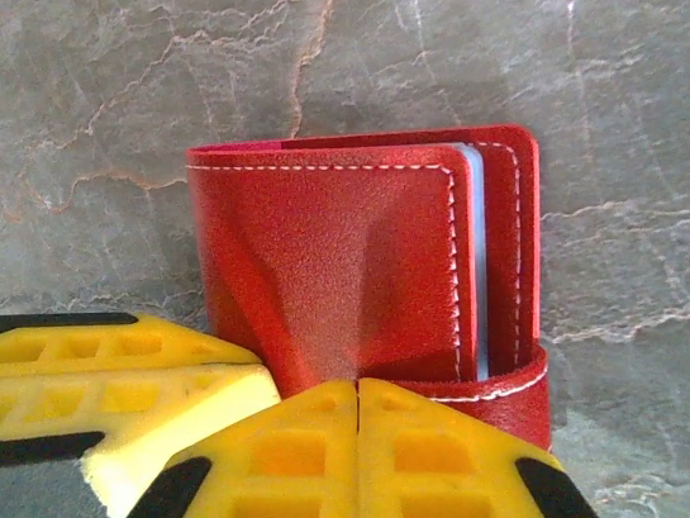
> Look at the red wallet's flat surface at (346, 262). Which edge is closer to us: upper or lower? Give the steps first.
Normal (right, down, forward): [-0.49, 0.29, -0.82]
Result: upper
